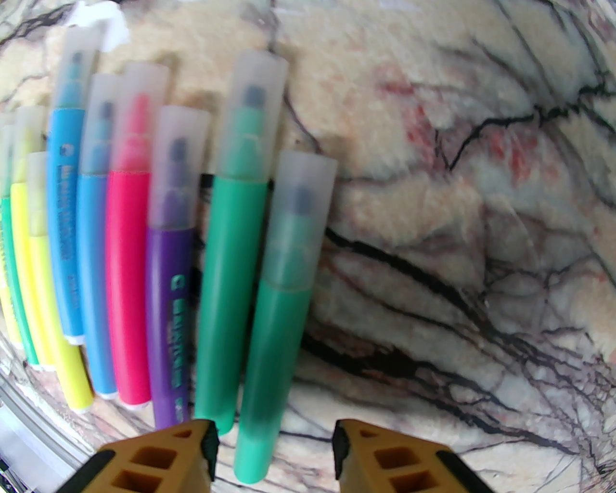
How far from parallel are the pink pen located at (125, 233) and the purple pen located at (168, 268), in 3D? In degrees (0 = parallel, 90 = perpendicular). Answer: 2°
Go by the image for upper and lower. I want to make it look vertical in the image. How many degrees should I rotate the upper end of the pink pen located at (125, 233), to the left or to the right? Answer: turn it 1° left
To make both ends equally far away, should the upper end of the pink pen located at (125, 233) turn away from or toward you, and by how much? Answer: turn it 15° away from me
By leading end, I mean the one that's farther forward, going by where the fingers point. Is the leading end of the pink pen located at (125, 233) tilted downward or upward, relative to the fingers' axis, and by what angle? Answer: 75° up
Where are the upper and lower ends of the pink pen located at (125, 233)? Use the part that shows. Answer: (146, 62) and (137, 406)
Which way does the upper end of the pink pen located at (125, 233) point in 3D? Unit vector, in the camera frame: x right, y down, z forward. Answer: [0.13, -0.97, -0.19]
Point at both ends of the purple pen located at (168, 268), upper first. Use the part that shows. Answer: (184, 107) and (173, 429)
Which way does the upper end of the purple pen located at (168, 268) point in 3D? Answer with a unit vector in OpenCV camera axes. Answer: [0.15, -0.97, -0.21]
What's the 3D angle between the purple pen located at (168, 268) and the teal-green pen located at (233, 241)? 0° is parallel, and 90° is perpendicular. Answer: 3°
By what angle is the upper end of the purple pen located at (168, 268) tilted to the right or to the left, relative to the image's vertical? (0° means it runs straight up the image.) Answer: 2° right
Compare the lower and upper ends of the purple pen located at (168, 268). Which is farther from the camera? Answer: lower
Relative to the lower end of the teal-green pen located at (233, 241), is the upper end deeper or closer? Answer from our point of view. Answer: closer
